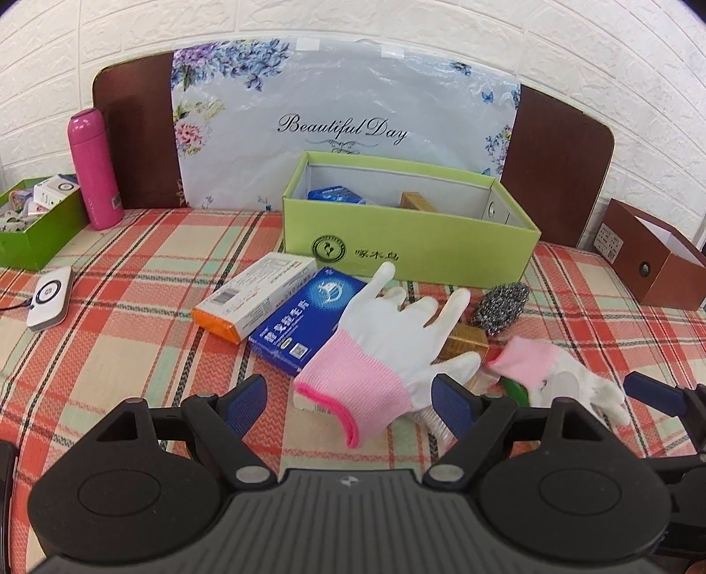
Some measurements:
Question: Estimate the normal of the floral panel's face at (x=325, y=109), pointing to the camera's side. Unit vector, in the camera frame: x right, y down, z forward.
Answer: [0.01, 0.63, -0.78]

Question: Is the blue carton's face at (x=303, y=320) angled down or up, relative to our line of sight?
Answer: up

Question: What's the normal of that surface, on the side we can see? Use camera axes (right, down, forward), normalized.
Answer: [0.06, -0.74, -0.67]

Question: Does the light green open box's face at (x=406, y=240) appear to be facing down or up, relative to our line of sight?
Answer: down

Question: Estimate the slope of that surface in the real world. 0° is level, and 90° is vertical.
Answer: 88 degrees

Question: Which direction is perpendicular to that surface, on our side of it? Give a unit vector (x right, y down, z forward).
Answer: [-0.02, 0.67, -0.74]

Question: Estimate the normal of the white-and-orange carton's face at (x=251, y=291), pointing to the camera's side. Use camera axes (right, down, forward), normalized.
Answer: [-0.16, -0.83, -0.54]

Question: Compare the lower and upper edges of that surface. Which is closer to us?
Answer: lower

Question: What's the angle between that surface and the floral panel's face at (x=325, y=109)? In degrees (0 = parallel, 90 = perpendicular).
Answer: 84 degrees

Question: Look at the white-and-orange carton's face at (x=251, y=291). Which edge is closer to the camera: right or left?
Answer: right

